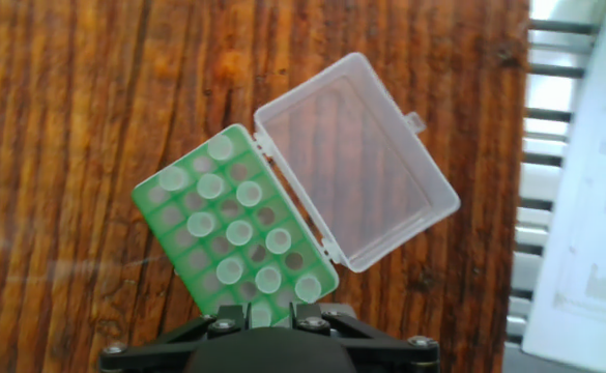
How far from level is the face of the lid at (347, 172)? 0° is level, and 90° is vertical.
0°.

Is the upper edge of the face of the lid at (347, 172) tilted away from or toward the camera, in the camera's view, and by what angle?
Away from the camera by 2°.

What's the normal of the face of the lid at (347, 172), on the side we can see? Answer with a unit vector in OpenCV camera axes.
[-0.01, -0.01, -1.00]

